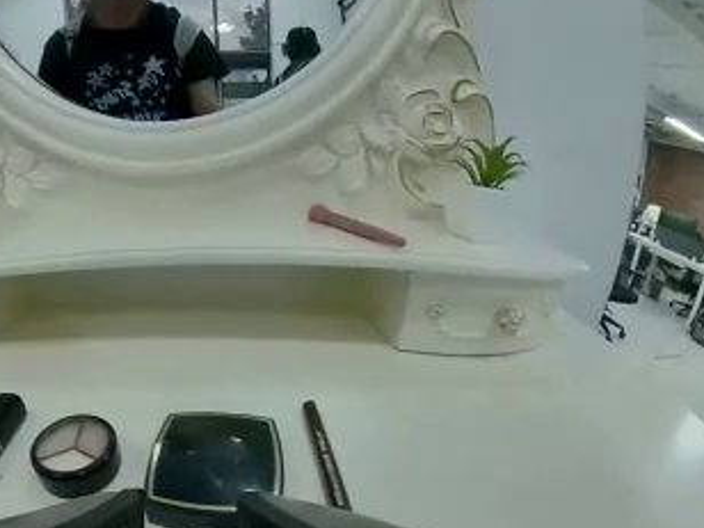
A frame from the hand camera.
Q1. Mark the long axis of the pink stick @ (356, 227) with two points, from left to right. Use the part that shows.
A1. (308, 211) and (405, 246)

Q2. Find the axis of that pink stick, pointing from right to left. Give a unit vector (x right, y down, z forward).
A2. (-0.61, -0.31, 0.72)

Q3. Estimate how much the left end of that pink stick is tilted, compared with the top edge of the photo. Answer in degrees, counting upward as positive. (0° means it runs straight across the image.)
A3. 20

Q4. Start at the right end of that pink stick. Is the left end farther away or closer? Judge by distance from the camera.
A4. farther away

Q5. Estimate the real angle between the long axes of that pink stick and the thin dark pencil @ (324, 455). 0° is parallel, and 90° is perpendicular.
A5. 17 degrees

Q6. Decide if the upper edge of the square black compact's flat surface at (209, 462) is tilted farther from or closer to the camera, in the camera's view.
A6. farther from the camera

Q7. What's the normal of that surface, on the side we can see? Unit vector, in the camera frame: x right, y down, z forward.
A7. (0.14, -0.95, -0.29)

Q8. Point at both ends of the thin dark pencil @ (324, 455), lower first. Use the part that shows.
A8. (342, 512) and (307, 401)

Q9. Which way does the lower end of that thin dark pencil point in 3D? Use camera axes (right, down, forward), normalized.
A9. (0.36, 0.34, -0.87)

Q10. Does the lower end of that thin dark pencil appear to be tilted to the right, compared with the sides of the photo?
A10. yes

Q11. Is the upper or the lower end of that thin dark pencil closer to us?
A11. the lower end

